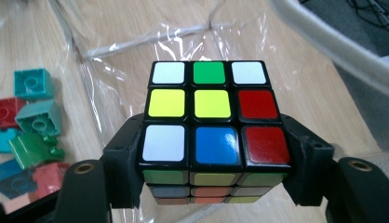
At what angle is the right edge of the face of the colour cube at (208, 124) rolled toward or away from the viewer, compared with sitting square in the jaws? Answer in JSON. {"direction": "none", "degrees": 0}
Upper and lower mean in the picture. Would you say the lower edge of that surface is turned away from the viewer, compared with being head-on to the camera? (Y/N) N
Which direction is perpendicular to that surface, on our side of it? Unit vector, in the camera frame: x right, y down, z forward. (0.02, -0.55, -0.84)
